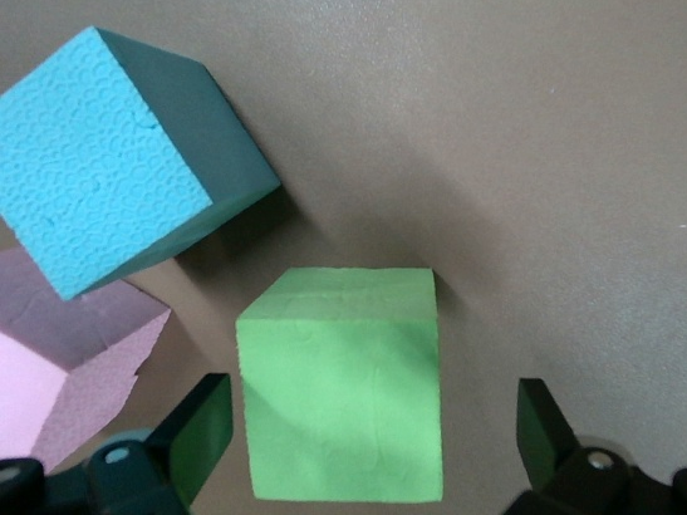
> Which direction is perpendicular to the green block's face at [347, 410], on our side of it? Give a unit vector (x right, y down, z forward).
x=-0.18, y=0.23, z=-0.96
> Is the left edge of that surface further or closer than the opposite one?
Further
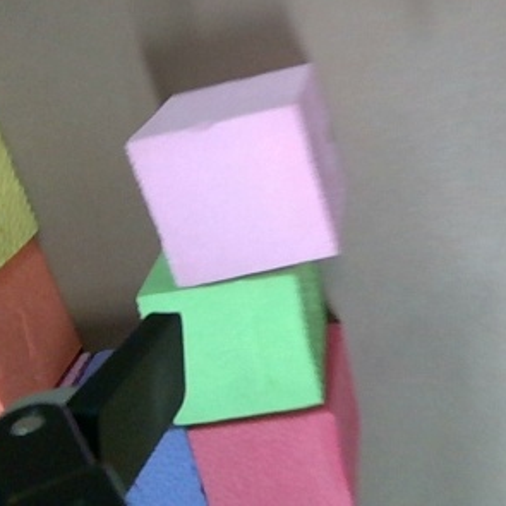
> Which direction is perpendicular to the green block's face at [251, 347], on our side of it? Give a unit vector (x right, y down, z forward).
x=-0.12, y=0.46, z=-0.88
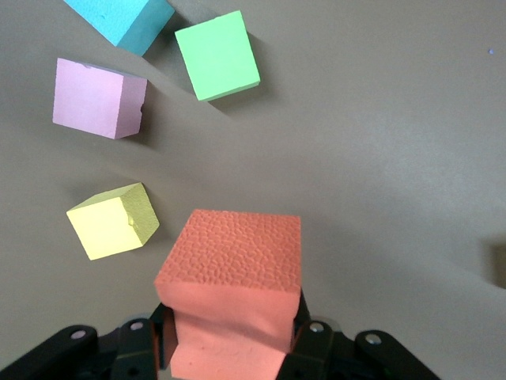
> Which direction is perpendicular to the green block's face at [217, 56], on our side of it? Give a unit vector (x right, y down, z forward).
x=-0.01, y=0.27, z=-0.96
